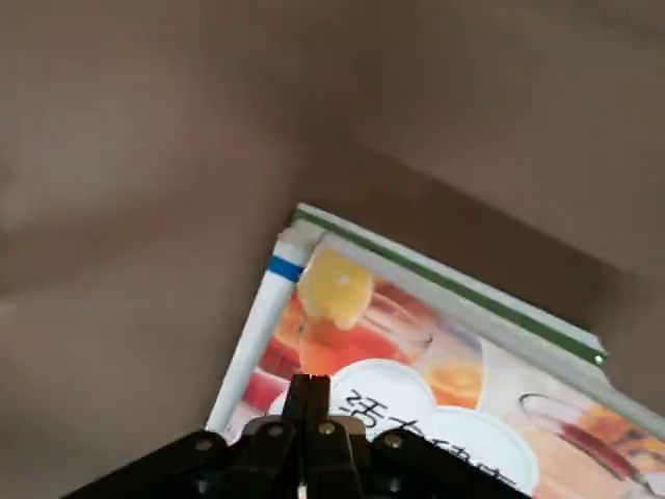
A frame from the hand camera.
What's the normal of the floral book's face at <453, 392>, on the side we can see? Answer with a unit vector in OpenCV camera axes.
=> x=-0.20, y=0.23, z=-0.95
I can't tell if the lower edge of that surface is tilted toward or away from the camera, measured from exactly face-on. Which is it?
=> away from the camera
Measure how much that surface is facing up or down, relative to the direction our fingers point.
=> 7 deg down
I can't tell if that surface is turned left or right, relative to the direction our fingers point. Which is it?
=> left
